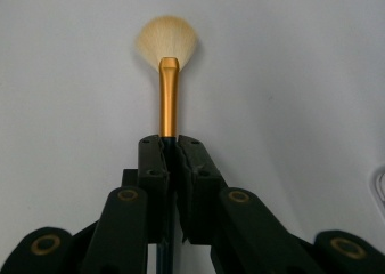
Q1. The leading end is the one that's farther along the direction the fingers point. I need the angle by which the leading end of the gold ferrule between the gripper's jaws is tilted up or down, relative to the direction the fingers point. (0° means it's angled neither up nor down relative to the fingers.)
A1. up by 70°

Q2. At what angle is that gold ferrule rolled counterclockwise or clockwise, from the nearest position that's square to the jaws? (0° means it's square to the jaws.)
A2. 0°

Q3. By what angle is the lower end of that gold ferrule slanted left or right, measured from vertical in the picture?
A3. 0°

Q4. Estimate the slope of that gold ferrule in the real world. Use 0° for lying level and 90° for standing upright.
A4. 7°

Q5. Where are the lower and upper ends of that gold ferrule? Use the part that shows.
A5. (168,136) and (169,57)

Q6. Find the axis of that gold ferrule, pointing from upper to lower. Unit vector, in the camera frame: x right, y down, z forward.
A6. x=0.00, y=1.00, z=-0.04

